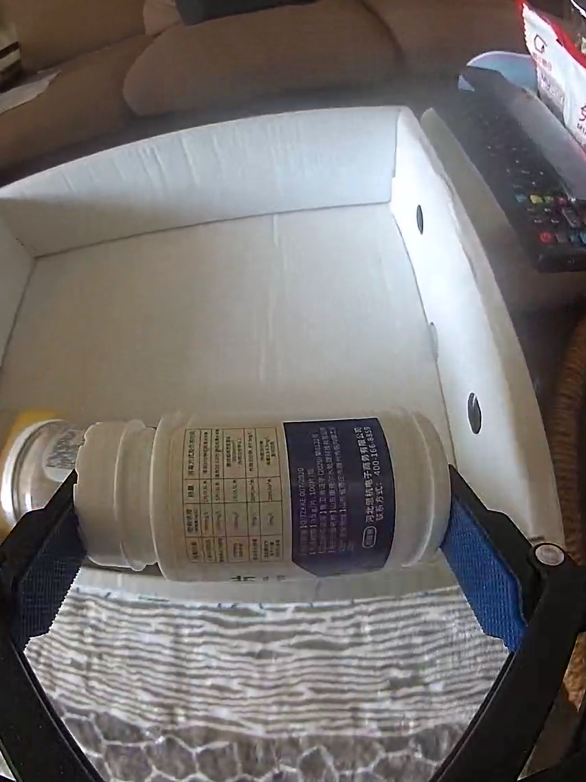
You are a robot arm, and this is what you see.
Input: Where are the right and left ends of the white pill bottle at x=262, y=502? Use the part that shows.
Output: x=449, y=488 and x=74, y=494
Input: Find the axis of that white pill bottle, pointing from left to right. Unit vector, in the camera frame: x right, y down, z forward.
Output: x=1.00, y=-0.02, z=0.07
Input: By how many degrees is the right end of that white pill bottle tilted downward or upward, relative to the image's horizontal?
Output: up by 1 deg
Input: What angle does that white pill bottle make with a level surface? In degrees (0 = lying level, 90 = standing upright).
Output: 11 deg
